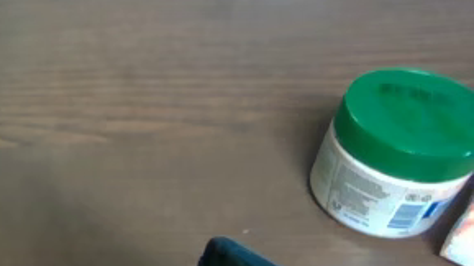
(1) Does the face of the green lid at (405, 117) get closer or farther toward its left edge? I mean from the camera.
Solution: closer
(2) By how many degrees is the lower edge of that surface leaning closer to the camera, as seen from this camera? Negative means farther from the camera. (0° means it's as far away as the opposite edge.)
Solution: 42
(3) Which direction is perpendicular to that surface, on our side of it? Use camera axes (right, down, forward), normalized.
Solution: (0.12, -0.61, -0.78)
